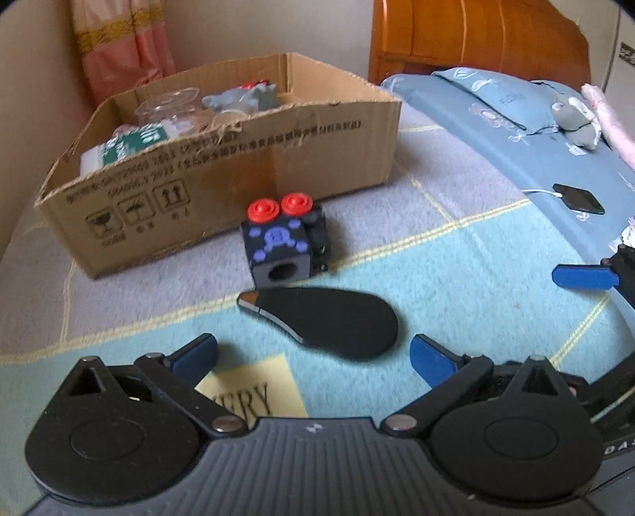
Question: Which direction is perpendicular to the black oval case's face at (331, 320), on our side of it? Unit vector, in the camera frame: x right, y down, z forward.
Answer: (0.01, -0.66, -0.75)

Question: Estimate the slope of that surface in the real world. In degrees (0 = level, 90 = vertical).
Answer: 2°

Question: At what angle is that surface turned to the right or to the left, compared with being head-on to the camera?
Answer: Right by 3°

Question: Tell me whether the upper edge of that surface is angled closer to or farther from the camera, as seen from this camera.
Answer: Farther

